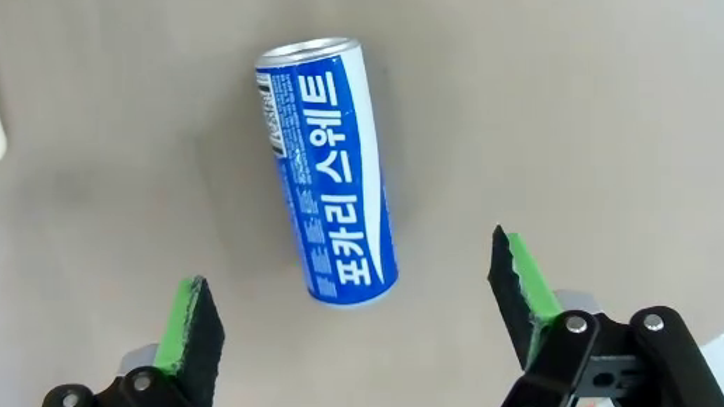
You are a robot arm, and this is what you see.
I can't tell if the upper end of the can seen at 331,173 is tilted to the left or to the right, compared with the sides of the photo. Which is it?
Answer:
to the left
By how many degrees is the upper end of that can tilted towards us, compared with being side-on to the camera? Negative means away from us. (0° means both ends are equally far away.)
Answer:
20
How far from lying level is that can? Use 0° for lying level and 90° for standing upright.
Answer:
1°
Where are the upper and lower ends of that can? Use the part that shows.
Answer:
306,41 and 356,305
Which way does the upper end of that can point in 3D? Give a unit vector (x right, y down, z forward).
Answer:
(-0.16, -0.91, -0.39)
